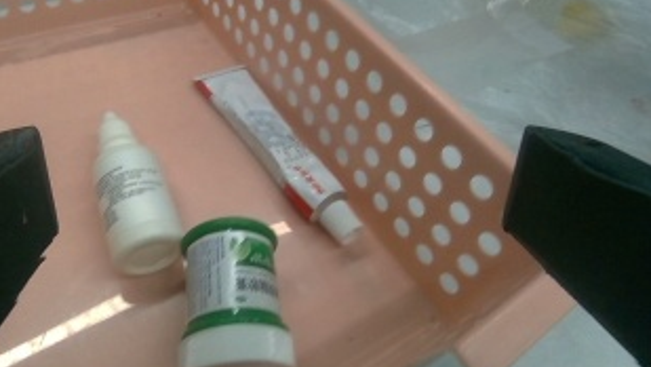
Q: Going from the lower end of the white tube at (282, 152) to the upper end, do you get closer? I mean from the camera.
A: no
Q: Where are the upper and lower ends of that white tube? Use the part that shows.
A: (209, 67) and (354, 238)
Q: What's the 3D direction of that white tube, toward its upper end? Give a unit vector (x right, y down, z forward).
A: (-0.59, -0.68, 0.44)
